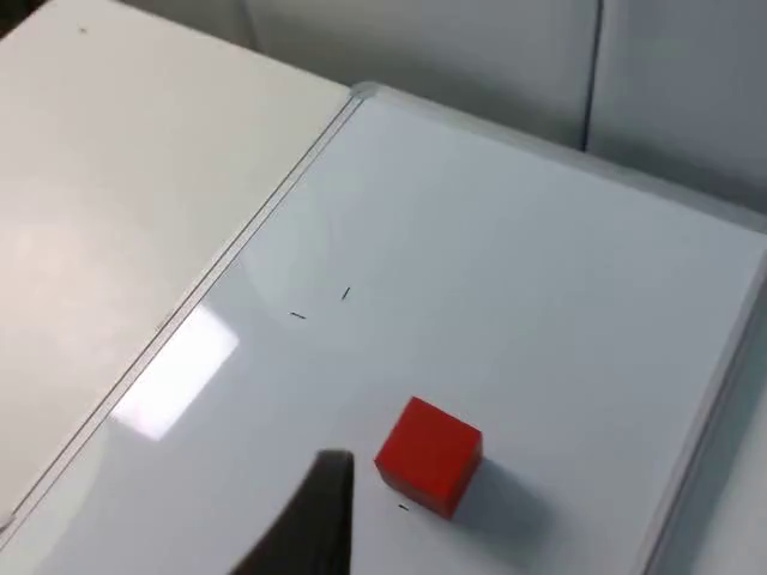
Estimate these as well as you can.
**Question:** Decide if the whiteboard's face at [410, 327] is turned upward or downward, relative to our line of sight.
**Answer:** Upward

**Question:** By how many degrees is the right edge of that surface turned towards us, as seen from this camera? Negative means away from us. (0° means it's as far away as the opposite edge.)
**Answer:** 8

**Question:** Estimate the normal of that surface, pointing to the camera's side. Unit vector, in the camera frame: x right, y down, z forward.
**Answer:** x=-0.15, y=-0.52, z=-0.84

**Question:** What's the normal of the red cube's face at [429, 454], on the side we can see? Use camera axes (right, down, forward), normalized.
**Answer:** x=-0.15, y=-0.52, z=-0.84

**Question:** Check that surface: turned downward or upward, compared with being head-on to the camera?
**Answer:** Upward

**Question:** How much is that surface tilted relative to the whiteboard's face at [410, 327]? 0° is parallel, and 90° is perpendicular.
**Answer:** 0 degrees

